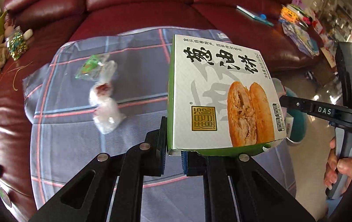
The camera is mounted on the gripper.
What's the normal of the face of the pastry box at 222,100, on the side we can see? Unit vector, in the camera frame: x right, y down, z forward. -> (0.09, -0.40, -0.91)
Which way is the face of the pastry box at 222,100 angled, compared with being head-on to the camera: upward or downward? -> up
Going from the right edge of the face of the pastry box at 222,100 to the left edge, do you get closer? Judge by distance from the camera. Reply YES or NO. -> YES
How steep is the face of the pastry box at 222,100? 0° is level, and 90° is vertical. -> 2°
